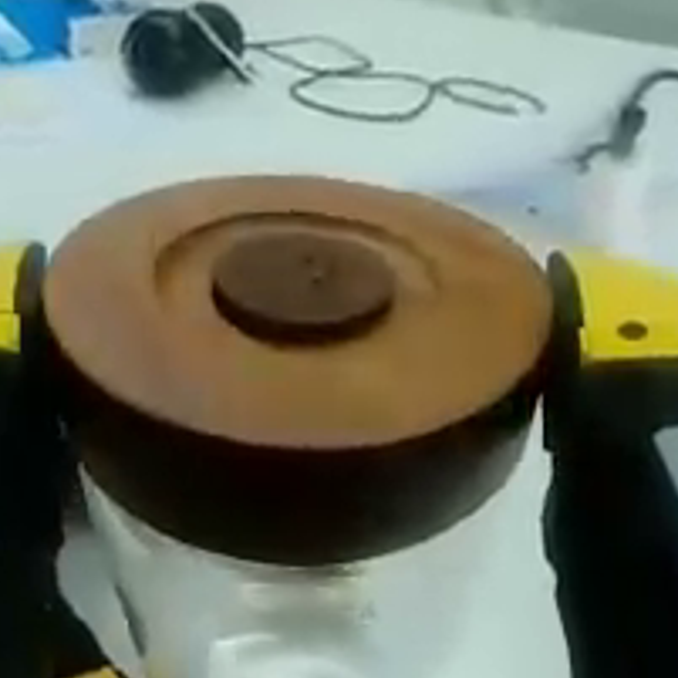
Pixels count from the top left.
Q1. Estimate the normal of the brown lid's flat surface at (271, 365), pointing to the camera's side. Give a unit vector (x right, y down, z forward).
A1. [0.05, -0.71, -0.71]

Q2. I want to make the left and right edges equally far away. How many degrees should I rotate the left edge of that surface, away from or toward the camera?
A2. 0°

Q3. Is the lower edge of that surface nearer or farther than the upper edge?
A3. nearer

